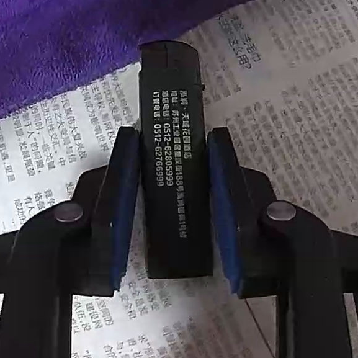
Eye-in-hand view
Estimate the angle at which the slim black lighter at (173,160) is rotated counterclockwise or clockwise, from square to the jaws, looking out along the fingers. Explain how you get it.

Ends: upper (169,41); lower (177,279)
Axis, lower to upper (right, down, forward): (-0.04, -0.99, 0.12)
Fingers: (-0.03, -0.59, 0.81)
Result: counterclockwise by 2°

